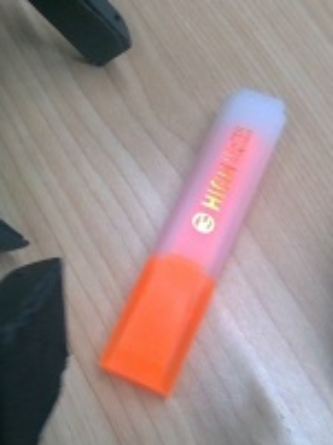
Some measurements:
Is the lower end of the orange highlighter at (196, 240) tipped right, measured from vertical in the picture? No.
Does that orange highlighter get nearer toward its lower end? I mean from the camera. Yes.
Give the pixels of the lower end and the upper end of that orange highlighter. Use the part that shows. (134, 382) and (261, 92)
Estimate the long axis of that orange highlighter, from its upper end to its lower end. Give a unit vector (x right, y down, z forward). (-0.38, 0.81, -0.45)
